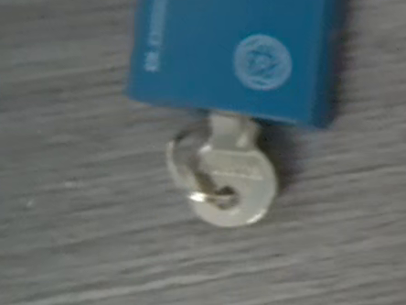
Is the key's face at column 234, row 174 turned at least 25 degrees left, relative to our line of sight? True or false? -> True
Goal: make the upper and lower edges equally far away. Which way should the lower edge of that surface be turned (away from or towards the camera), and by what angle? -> Turn it away from the camera by 2 degrees
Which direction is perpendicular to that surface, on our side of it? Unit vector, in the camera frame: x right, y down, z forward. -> (-0.58, -0.05, -0.82)
